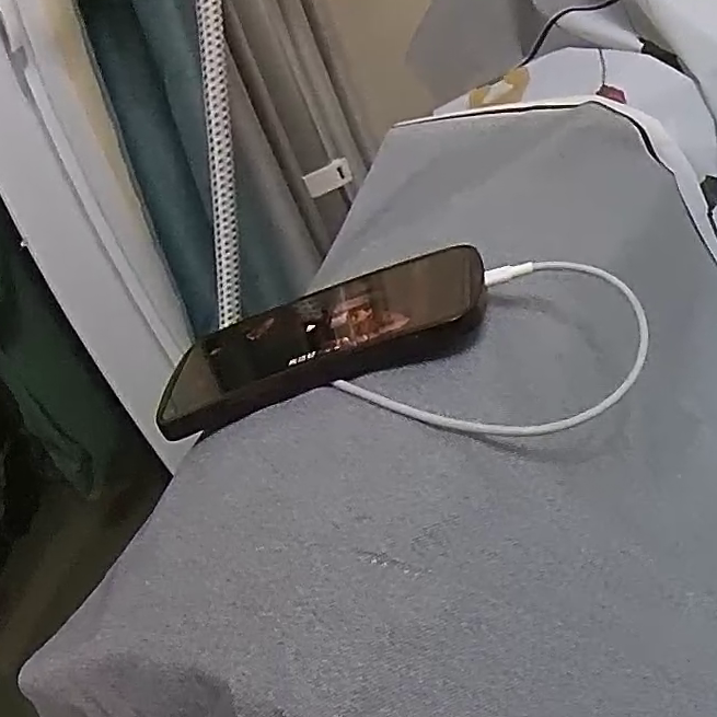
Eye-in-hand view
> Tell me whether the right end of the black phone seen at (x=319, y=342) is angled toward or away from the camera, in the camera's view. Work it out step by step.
Ends: right (x=490, y=288); left (x=153, y=409)
Axis, left to right (right, down, forward): x=0.93, y=-0.27, z=-0.25
Result: Toward the camera
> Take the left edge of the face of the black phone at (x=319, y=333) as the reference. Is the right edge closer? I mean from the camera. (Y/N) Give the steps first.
Normal (right, down, forward): x=-0.37, y=-0.80, z=-0.48
Result: Y
